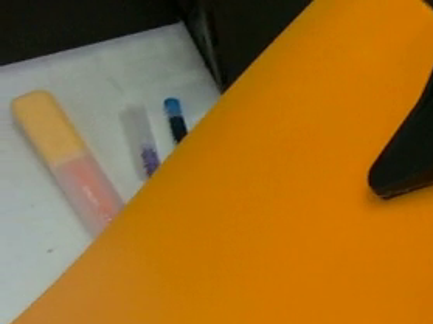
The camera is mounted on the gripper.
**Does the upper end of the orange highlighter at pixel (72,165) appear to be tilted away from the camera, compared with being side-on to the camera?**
yep

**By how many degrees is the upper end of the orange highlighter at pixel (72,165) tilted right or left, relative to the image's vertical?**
34° left

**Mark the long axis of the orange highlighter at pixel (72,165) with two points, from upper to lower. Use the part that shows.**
(23,94) and (114,228)

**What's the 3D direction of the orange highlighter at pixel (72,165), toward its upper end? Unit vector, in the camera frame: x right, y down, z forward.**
x=-0.47, y=-0.80, z=0.36

